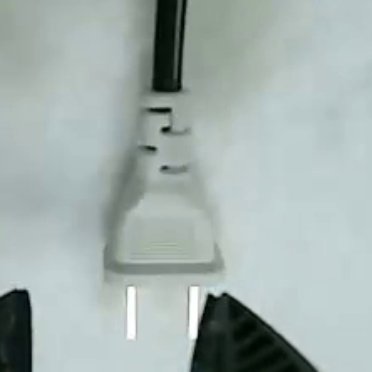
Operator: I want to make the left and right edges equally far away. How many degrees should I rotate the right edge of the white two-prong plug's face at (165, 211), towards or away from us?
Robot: Turn it 6 degrees towards us
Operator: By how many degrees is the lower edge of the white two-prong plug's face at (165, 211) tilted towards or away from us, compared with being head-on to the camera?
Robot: 22 degrees away
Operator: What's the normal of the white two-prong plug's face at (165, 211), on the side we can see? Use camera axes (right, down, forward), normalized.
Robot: [0.12, 0.33, -0.93]
